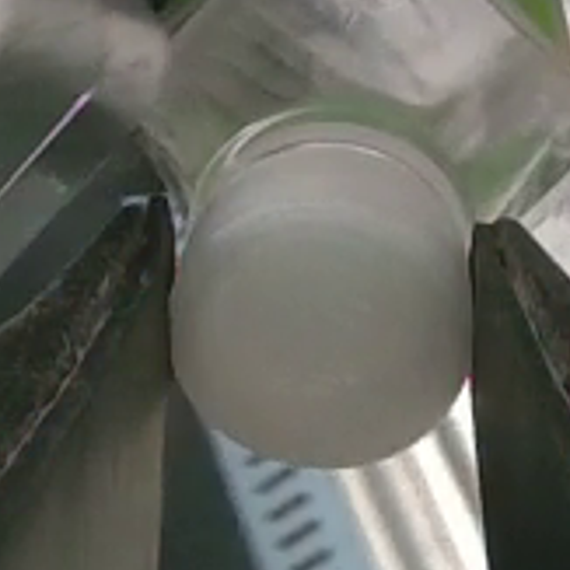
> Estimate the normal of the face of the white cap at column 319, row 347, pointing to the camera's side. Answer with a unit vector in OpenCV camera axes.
(-0.01, 0.40, -0.92)
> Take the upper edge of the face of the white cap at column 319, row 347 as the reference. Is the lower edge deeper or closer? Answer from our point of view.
deeper
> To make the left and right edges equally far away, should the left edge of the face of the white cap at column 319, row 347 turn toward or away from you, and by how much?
turn it 1 degree away from me
